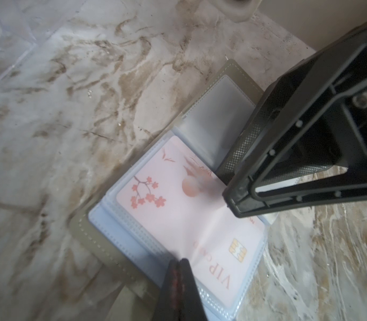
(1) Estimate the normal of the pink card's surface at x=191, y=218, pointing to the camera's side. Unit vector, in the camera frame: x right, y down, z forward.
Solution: x=0.34, y=-0.38, z=-0.86
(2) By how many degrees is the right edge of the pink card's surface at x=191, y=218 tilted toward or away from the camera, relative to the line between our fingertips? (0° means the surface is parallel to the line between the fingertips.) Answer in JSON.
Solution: {"direction": "away", "degrees": 18}
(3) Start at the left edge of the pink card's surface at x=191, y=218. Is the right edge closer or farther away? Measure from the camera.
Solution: Farther away
